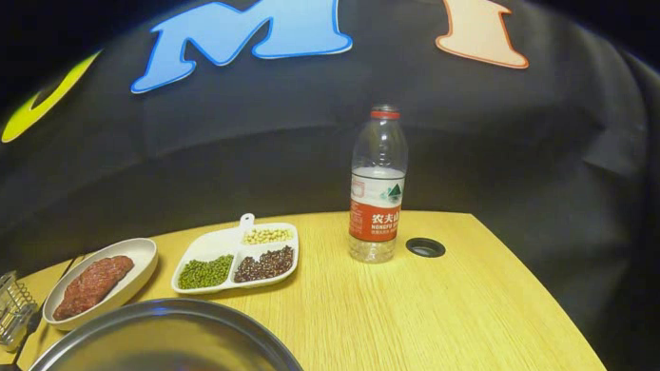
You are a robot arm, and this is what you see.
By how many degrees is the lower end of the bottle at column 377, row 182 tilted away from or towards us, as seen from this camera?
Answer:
Away by 7 degrees.
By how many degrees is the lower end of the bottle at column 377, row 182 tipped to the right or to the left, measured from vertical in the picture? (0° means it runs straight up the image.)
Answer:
Left by 6 degrees.
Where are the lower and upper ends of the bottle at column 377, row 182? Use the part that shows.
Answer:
column 368, row 262 and column 385, row 104
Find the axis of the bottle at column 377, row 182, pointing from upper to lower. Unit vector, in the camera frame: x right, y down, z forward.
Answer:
(-0.03, 0.99, 0.14)
